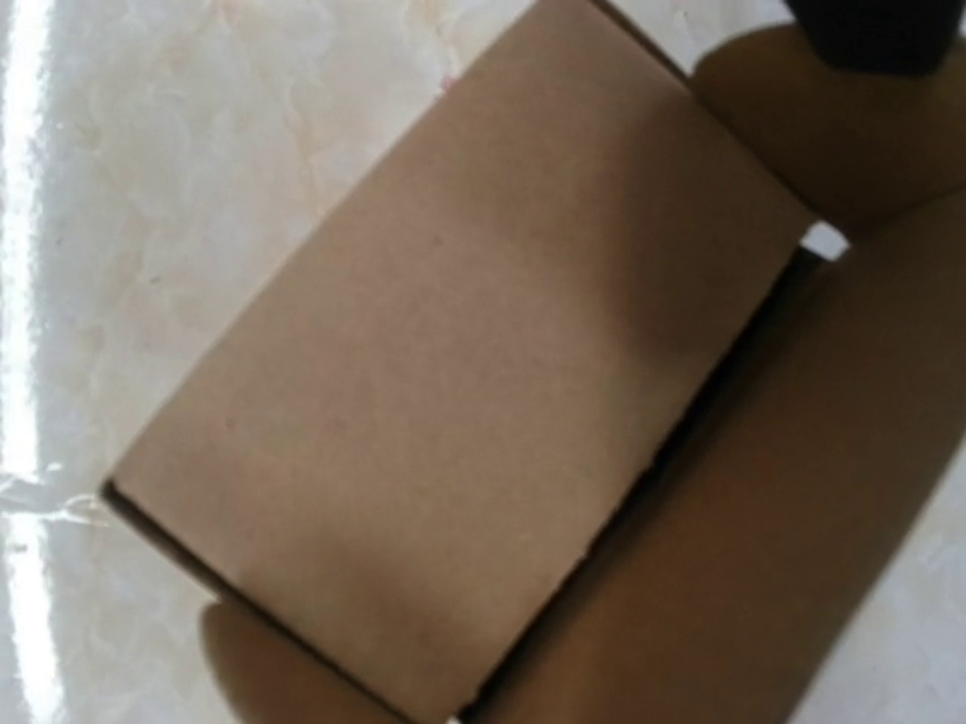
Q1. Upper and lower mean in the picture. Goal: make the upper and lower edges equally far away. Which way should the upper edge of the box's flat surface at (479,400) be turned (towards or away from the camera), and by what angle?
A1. Turn it 4 degrees towards the camera

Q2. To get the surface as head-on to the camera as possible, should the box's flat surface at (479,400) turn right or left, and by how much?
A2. Turn it 11 degrees left

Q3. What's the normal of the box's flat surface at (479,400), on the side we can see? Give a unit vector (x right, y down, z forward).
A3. x=0.20, y=-0.11, z=-0.97

